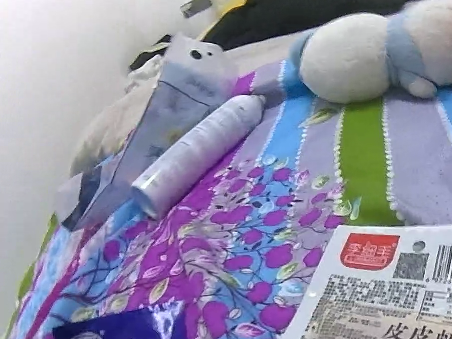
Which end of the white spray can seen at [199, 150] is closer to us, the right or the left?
Left

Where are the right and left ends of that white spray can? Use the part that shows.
[262, 98] and [141, 209]

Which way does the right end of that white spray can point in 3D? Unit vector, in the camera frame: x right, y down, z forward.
[0.63, -0.61, 0.48]

